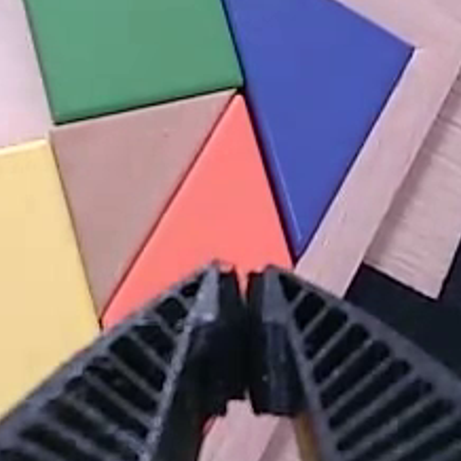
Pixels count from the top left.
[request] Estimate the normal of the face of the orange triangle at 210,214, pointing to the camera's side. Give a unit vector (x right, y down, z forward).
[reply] x=0.19, y=-0.15, z=-0.97
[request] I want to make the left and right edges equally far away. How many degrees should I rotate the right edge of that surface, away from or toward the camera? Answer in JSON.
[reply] {"turn": "toward", "degrees": 10}
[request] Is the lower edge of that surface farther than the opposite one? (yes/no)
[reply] No.
